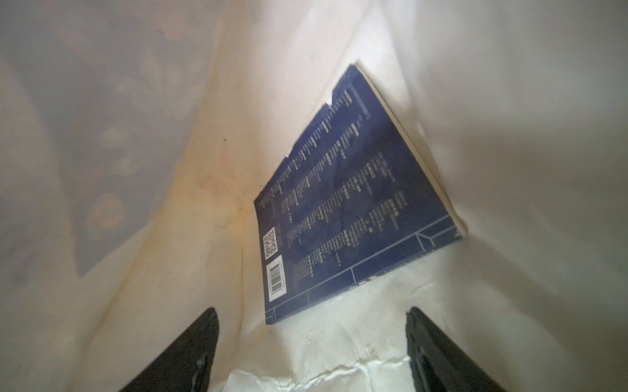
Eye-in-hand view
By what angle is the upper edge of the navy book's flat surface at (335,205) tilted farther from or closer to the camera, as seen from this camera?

farther by 1 deg

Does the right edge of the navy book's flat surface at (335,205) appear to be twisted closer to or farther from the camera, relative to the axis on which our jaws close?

closer

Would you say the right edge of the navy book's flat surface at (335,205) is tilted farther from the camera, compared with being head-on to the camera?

no

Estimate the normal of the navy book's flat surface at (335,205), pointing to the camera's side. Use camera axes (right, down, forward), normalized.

[-0.69, -0.04, -0.72]

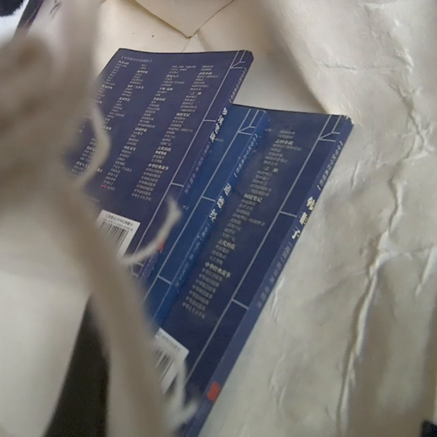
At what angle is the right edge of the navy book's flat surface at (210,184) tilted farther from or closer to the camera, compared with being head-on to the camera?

closer by 4 deg

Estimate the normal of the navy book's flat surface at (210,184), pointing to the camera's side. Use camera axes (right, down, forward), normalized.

[-0.05, -0.45, -0.89]

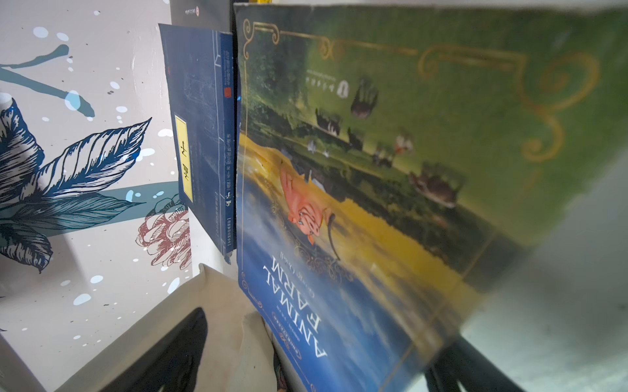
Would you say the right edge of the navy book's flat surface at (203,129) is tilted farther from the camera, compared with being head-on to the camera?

no

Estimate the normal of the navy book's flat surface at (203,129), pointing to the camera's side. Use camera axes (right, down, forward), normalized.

[-0.69, 0.24, -0.68]

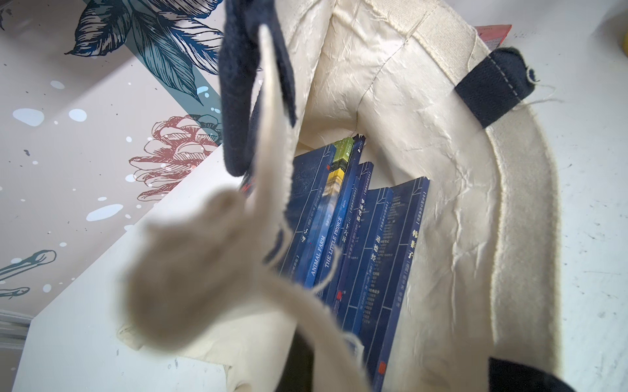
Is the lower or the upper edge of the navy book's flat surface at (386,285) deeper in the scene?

upper

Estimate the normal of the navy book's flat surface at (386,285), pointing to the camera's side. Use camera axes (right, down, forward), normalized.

[-0.58, -0.53, -0.62]

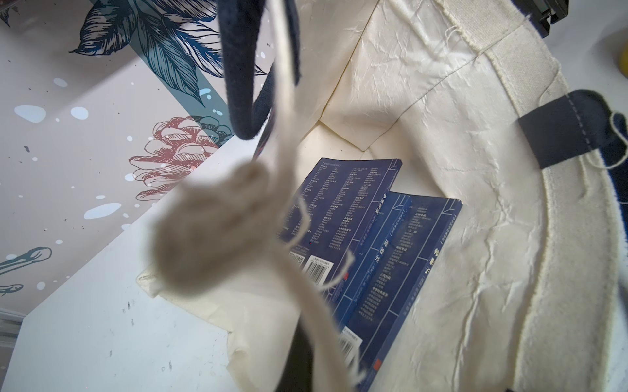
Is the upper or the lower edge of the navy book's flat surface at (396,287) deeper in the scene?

upper

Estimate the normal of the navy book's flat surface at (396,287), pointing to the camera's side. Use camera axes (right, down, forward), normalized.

[-0.52, -0.72, -0.46]

